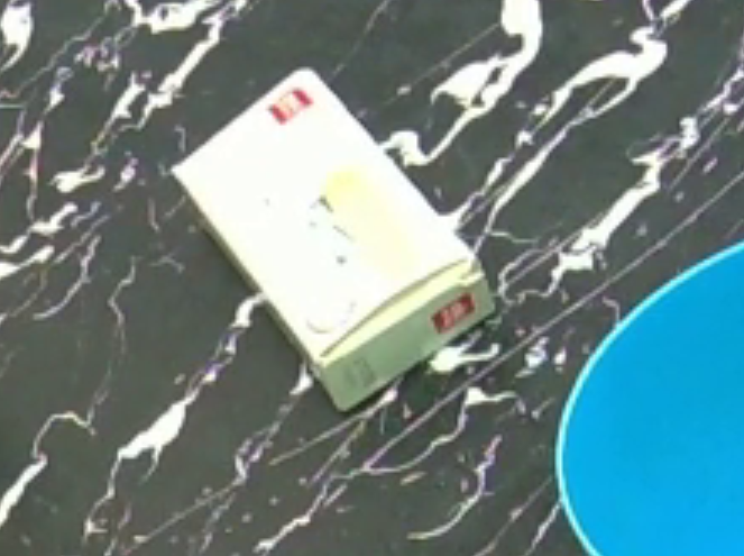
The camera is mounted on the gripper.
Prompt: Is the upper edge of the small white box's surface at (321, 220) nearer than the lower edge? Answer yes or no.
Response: no

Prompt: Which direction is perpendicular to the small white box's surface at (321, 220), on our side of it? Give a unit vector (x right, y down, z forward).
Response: [-0.31, -0.55, -0.78]

